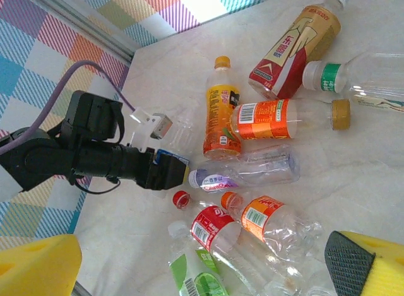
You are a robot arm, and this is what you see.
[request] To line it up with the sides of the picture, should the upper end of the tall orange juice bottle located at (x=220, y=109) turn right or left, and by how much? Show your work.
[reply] Ends: upper (x=220, y=56); lower (x=219, y=159)
Result: turn it 1° left
